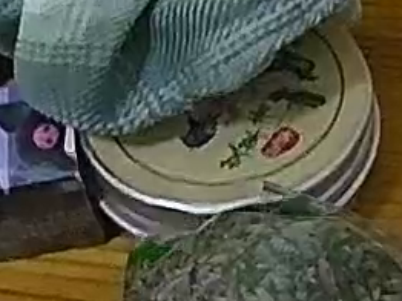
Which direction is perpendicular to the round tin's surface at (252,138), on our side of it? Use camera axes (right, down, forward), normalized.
x=-0.11, y=-0.59, z=-0.80
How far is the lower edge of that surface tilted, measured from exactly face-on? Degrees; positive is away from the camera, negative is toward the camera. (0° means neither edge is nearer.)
-37
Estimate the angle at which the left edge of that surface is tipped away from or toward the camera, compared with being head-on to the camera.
5° away from the camera
